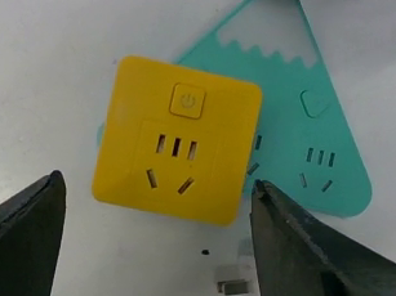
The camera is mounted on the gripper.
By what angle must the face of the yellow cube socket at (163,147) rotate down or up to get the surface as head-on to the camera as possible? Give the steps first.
Normal (right, down, forward): x=0.10, y=0.04, z=-0.99
Result: Turn it 2 degrees up
